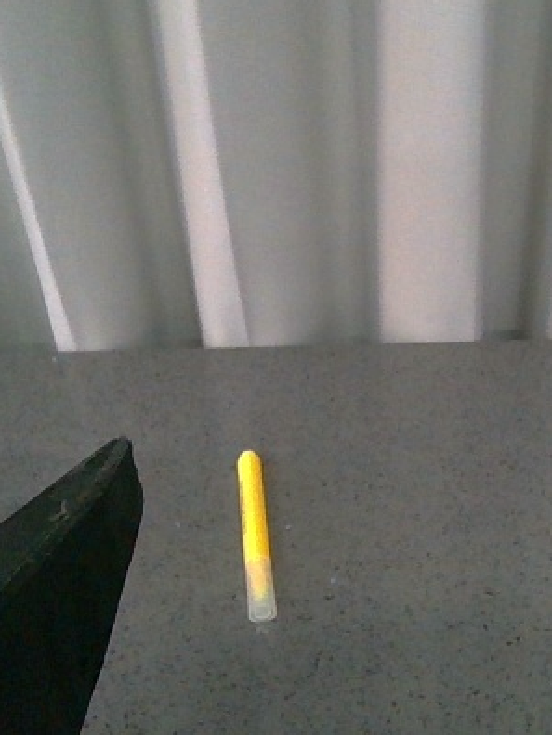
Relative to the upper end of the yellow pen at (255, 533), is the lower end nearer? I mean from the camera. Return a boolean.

true

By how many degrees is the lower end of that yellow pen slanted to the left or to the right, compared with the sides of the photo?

right by 5 degrees

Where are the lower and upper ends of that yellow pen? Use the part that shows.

(262, 621) and (248, 450)

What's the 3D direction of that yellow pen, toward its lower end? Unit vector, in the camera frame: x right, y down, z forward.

[0.09, 0.61, -0.79]

